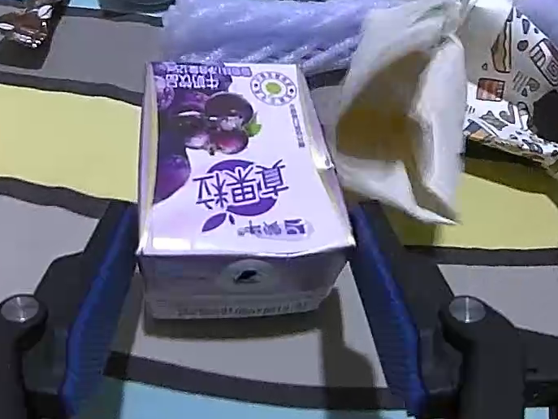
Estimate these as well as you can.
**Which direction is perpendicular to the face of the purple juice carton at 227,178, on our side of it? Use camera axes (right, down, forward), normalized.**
x=0.14, y=-0.51, z=-0.85

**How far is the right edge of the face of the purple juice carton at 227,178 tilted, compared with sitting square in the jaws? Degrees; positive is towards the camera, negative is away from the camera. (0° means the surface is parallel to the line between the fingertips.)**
-4

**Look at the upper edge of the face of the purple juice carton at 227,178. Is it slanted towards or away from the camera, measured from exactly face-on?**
away

